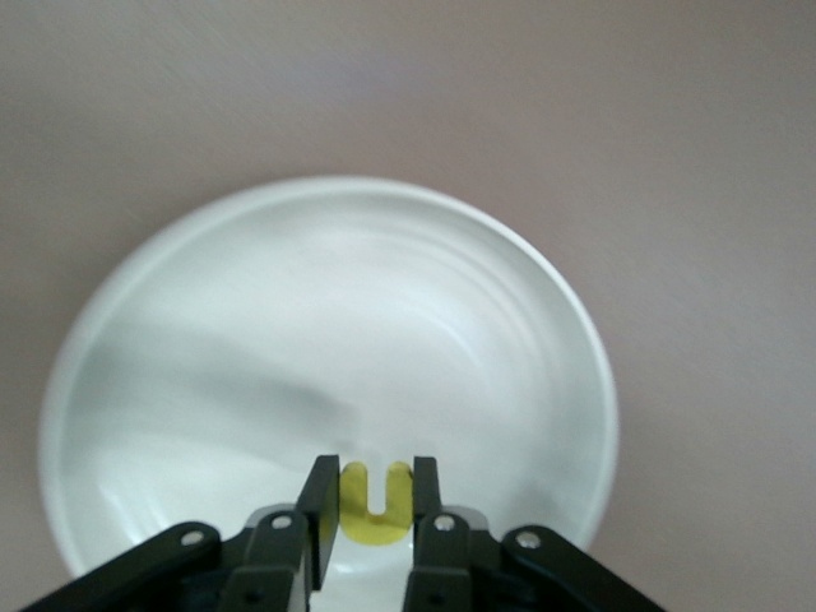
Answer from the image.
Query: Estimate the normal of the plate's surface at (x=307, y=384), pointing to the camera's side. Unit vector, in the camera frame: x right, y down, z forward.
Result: [0.15, 0.21, -0.97]
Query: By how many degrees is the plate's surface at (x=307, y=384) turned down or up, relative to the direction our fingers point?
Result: down by 6°
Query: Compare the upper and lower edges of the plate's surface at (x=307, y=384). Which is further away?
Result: lower
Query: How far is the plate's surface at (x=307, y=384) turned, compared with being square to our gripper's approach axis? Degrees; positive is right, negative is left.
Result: 8
